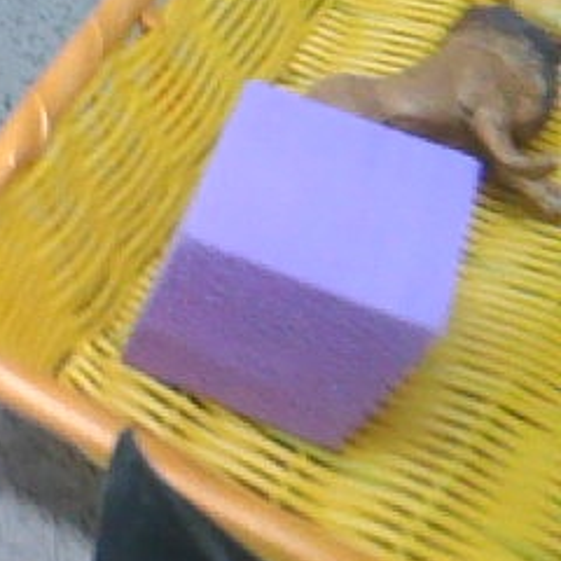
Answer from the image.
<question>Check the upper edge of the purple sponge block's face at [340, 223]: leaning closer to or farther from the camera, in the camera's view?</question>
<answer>farther from the camera</answer>
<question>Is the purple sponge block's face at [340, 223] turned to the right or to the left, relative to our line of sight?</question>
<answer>to the right</answer>
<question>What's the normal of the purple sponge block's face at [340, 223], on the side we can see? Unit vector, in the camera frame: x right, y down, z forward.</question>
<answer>x=0.32, y=-0.57, z=-0.76</answer>
